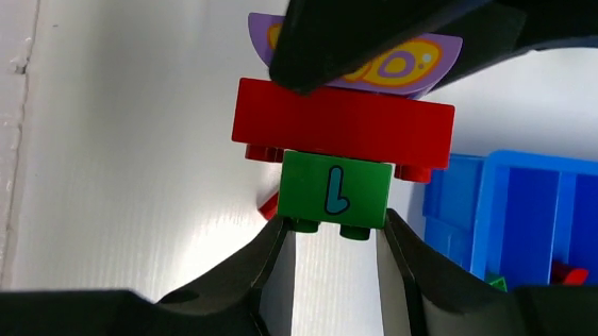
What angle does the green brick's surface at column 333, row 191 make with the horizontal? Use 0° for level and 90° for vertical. 20°
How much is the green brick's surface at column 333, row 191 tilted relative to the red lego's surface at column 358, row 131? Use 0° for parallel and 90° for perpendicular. 1°
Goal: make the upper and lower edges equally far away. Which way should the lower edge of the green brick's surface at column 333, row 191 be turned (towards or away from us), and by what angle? turn it 6° towards us
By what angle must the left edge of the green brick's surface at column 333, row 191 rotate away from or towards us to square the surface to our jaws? 0°
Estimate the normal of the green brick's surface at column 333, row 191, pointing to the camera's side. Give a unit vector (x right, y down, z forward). (-0.11, 0.06, -0.99)
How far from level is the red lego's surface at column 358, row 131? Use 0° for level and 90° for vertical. 20°
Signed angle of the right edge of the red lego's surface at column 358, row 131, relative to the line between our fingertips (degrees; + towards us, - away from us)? 0
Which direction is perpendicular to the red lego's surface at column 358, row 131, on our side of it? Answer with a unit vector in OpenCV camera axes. (-0.10, 0.03, -0.99)
